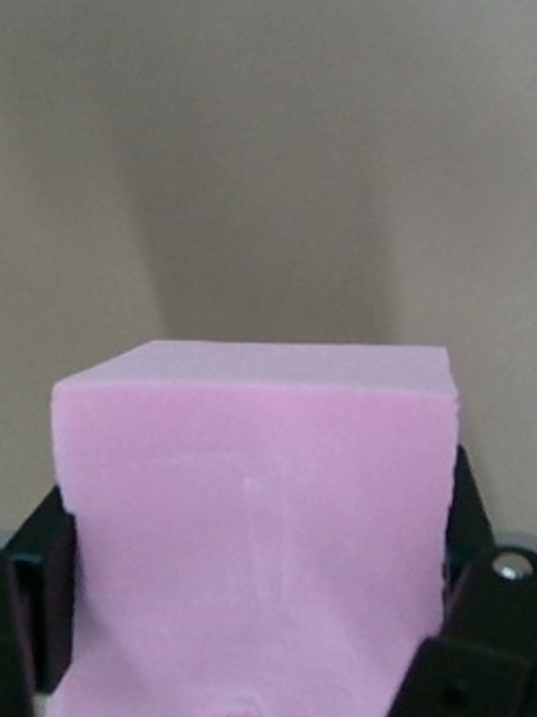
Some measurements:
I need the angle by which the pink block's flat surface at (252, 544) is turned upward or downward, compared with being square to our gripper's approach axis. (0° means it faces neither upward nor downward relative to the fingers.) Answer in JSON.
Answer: {"direction": "up", "degrees": 1}
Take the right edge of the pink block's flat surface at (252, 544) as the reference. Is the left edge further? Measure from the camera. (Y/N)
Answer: Y
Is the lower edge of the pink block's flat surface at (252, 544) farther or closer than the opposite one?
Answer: farther
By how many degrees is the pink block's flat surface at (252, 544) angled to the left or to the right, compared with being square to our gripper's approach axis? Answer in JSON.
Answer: {"direction": "left", "degrees": 4}
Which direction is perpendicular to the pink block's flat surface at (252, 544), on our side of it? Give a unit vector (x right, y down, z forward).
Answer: [-0.13, 0.26, -0.96]
